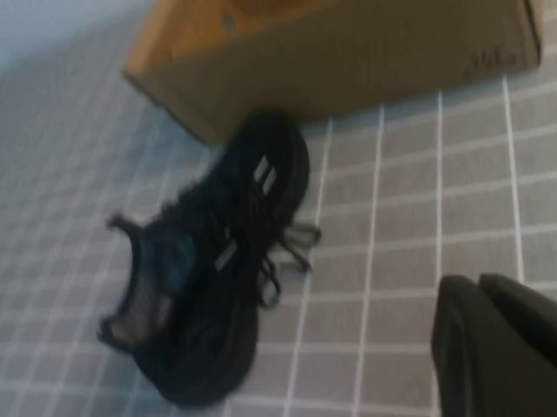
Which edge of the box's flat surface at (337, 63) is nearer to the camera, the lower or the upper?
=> Upper
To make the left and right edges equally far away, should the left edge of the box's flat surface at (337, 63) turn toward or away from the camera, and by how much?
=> Turn it toward the camera by 7 deg
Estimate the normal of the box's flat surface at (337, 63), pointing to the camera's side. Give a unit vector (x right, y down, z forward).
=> x=-0.14, y=0.89, z=-0.43
